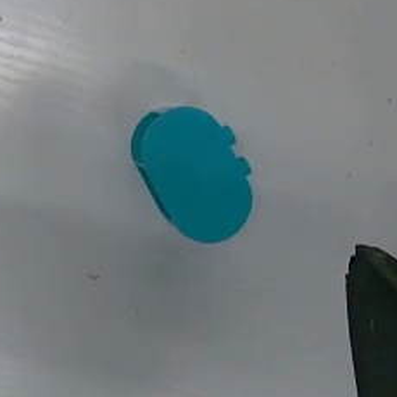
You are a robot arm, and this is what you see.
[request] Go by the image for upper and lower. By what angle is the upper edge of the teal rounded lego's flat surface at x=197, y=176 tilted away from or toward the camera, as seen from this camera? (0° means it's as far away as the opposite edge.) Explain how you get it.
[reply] Normal (right, down, forward): x=0.25, y=0.14, z=-0.96
Result: toward the camera by 7°
